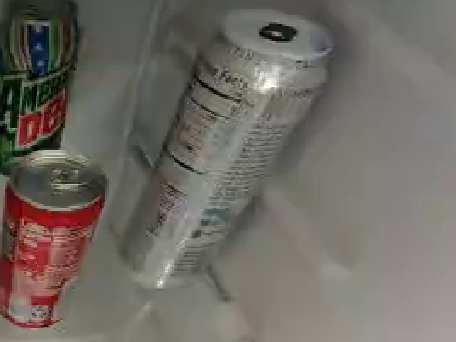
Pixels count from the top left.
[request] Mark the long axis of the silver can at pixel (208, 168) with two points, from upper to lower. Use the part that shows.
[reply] (289, 14) and (143, 285)
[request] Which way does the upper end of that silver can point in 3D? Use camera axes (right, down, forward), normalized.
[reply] [0.38, -0.81, -0.45]
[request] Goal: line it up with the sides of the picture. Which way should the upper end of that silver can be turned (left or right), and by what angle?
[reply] Turn it 28° left.
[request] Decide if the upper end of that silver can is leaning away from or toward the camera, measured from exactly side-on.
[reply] Toward.
